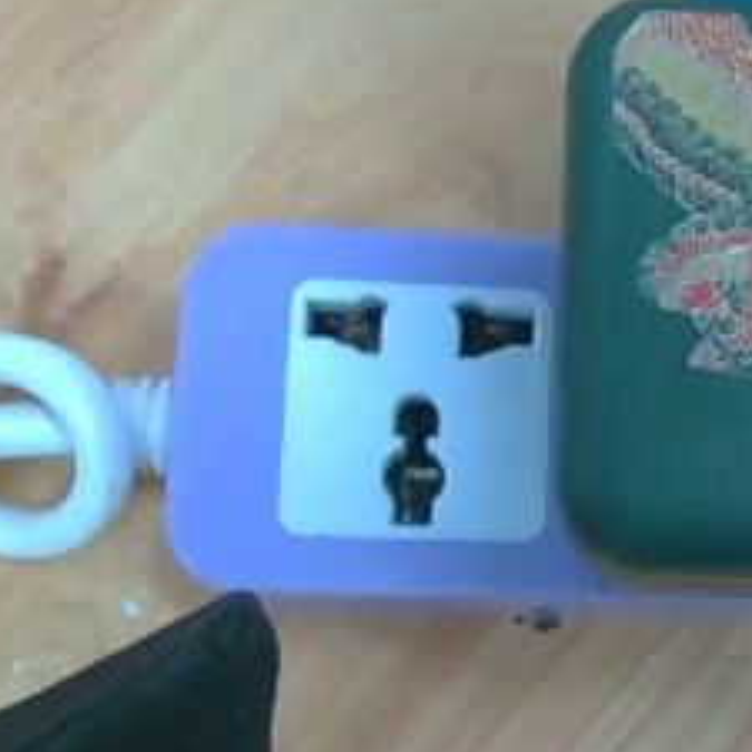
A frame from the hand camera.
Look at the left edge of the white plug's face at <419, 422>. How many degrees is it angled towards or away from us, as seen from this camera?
3° away.
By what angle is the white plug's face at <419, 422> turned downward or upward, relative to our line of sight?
10° up.
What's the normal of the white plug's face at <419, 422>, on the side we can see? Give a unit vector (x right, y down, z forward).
[-0.09, -0.20, -0.98]
